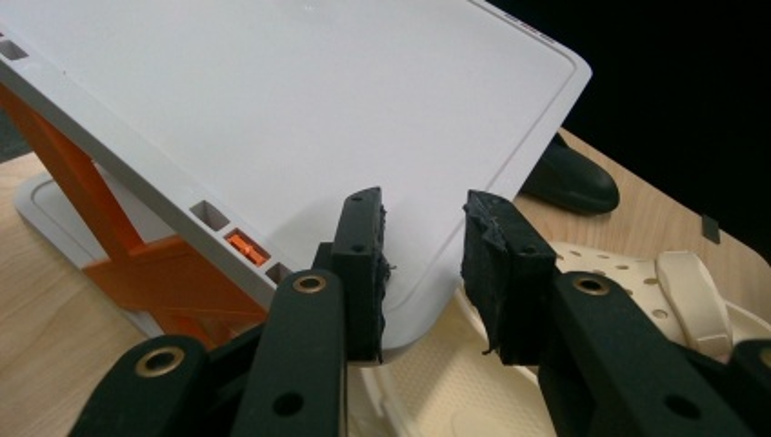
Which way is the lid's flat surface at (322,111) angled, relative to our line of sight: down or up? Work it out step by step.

Normal (right, down, forward): x=0.29, y=-0.60, z=-0.75
Result: Up

